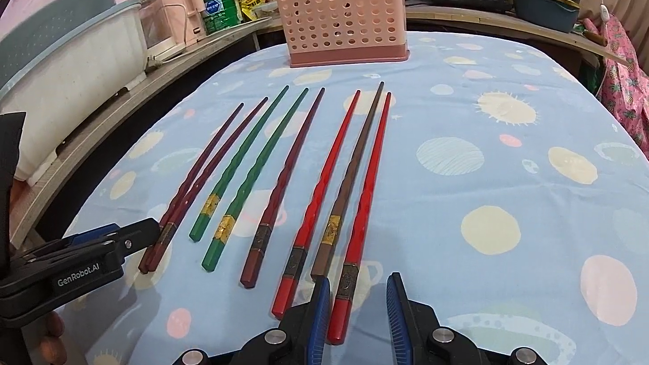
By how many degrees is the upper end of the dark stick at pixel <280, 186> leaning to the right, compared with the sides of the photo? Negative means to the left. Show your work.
Ends: upper <324, 87>; lower <245, 287>
Result: 21
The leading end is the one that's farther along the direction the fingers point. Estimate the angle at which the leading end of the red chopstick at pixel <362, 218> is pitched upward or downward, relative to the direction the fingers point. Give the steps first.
Ends: upper <389, 92>; lower <333, 344>
Axis, lower to upper (right, down, forward): [0.26, -0.67, 0.69]
Fingers: [0.12, -0.14, 0.98]
Result: 35° up
